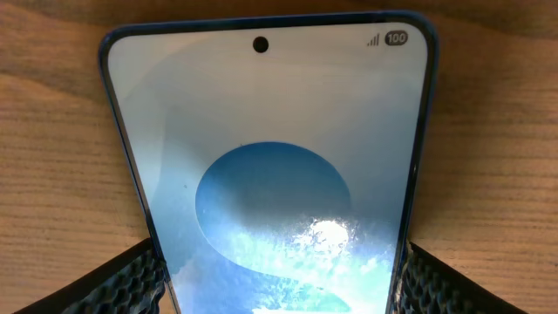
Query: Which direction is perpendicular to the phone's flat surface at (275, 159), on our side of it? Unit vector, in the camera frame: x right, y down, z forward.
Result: (-0.04, 0.37, -0.93)
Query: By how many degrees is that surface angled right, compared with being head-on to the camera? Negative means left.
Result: -3
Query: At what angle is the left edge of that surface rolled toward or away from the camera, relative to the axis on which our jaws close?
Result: 2° away from the camera
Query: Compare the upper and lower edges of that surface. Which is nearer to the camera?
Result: The upper edge
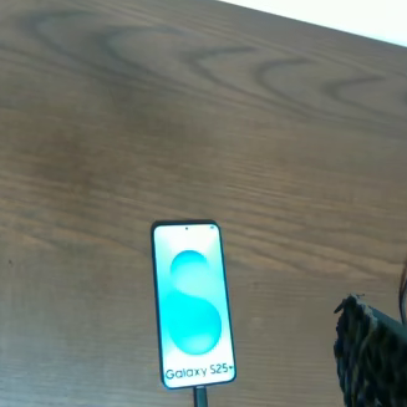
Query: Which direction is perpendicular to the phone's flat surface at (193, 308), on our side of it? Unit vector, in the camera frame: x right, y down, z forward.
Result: (0.34, -0.26, -0.90)
